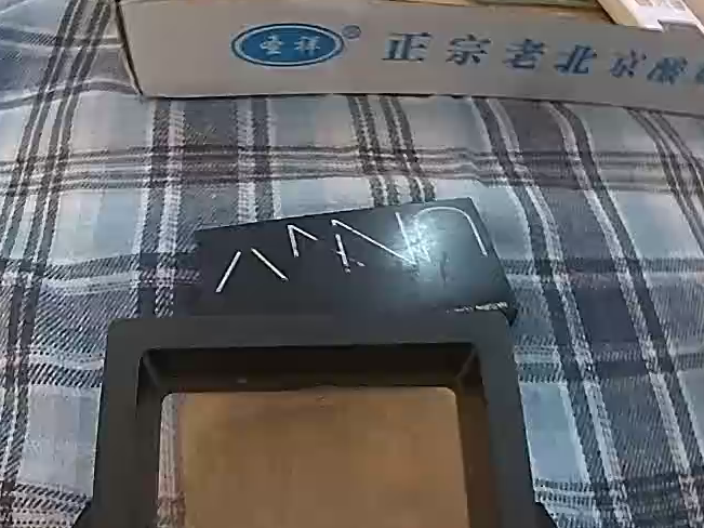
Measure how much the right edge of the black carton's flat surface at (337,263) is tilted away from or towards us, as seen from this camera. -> Away by 5°
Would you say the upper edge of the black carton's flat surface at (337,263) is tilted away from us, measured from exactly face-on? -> Yep
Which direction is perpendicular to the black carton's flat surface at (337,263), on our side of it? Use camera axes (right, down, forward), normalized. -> (0.09, -0.60, -0.80)
